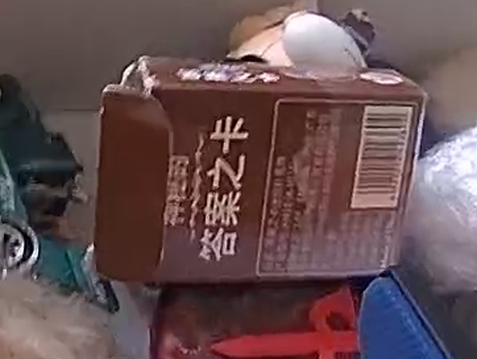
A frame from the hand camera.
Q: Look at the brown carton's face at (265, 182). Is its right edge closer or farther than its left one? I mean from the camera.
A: Farther.
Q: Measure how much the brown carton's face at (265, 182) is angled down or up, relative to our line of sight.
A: Down by 17°.
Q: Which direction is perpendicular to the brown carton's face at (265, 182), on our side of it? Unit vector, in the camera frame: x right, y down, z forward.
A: [0.21, 0.28, -0.94]
